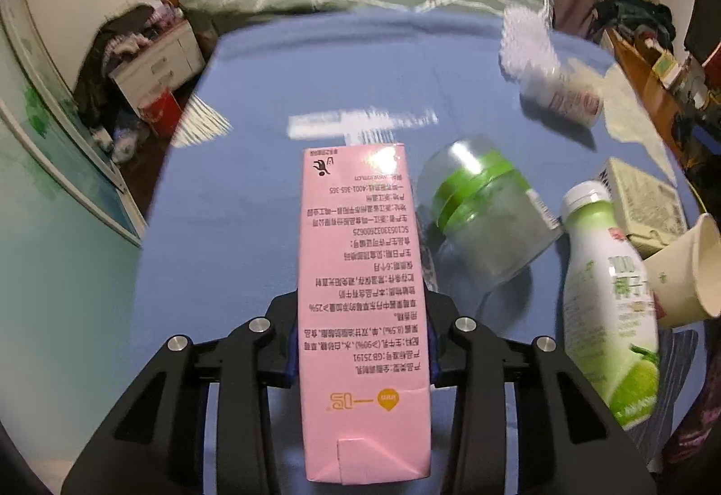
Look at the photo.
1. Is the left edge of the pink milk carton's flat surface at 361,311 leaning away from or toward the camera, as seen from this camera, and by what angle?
Away by 3°
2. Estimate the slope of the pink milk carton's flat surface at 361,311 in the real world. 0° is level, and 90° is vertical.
3°
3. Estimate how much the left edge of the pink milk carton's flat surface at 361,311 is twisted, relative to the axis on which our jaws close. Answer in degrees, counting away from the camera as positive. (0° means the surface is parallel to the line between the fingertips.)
4
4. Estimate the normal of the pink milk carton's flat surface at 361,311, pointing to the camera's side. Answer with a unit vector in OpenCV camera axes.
x=-0.05, y=-0.32, z=-0.95
